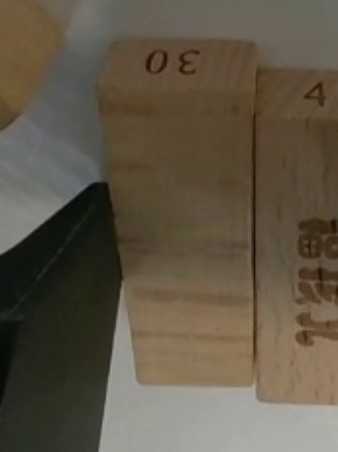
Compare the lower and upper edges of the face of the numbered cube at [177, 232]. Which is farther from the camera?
lower

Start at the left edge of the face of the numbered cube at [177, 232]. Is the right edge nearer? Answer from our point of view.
yes

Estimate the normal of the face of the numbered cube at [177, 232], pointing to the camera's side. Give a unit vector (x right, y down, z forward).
(-0.13, 0.67, -0.73)

